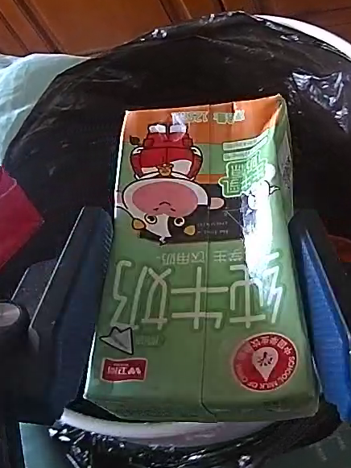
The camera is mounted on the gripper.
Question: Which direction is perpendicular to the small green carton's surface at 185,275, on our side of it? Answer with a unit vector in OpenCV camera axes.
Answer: x=-0.21, y=-0.49, z=-0.85

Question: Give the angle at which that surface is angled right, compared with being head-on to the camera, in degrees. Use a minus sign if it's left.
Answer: -12

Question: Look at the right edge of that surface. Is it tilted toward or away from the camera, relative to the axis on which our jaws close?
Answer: Toward the camera

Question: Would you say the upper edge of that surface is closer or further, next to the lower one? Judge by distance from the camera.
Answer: Further

